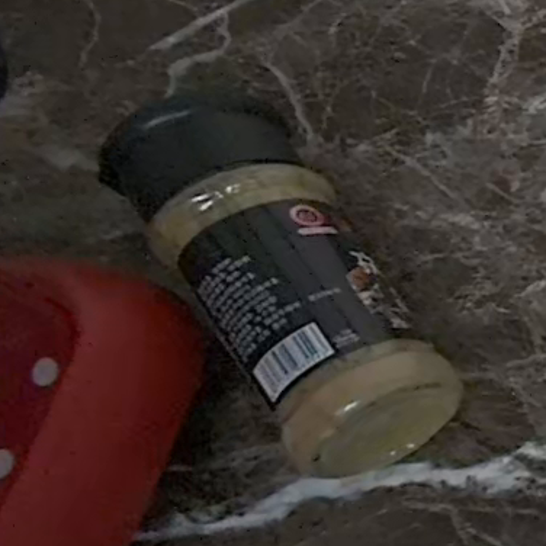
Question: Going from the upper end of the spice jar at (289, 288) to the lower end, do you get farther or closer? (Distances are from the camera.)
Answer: Closer.

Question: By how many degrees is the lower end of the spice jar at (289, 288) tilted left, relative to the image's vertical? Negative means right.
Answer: -31

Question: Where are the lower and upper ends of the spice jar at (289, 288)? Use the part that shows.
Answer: (394, 461) and (173, 97)

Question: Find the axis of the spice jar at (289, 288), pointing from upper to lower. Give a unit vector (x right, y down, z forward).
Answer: x=0.36, y=0.76, z=-0.53

